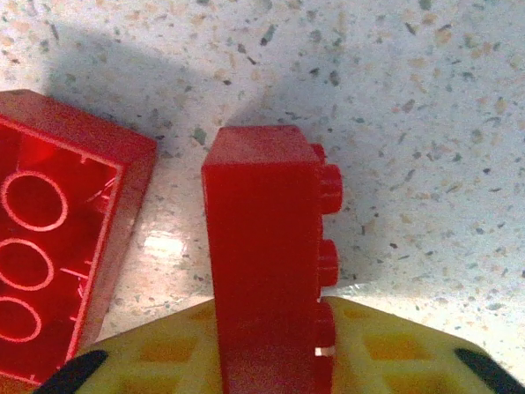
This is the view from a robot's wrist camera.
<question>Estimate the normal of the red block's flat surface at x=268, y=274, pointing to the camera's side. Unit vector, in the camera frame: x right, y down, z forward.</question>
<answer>x=0.05, y=0.36, z=-0.93</answer>
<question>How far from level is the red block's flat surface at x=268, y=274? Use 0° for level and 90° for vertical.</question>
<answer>5°</answer>
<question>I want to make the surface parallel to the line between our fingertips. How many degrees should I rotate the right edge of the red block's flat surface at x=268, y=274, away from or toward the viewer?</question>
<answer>Turn it toward the viewer by 5°</answer>
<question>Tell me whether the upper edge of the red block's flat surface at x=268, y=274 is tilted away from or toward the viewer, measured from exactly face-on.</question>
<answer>Toward</answer>
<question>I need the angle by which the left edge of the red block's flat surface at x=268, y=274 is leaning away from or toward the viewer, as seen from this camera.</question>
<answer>Toward by 4°</answer>
